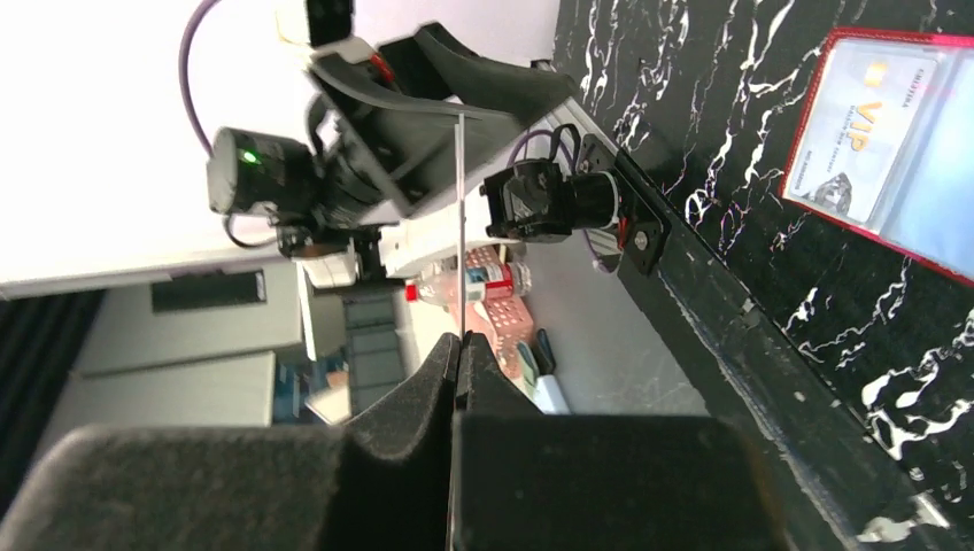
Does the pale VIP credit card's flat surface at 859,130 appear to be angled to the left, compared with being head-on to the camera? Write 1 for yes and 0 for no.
1
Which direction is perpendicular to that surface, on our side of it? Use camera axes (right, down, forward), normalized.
(-0.95, 0.13, -0.27)
